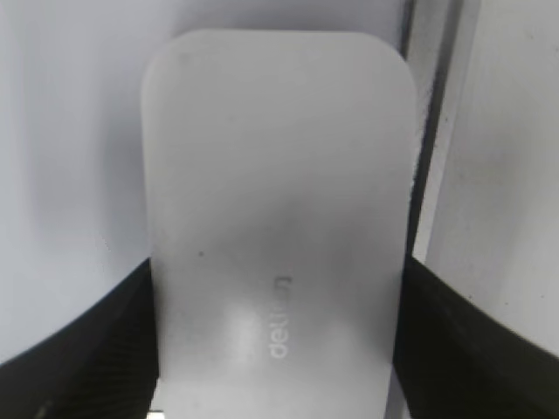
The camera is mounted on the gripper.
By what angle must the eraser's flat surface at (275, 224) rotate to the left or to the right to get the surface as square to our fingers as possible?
Turn it 2° to the left.
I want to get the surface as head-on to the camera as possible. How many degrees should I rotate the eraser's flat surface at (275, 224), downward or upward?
Turn it 15° upward.
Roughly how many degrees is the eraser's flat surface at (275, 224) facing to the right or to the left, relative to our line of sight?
3° to the right.
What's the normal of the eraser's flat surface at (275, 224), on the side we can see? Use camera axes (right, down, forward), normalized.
[0.06, 0.22, -0.97]
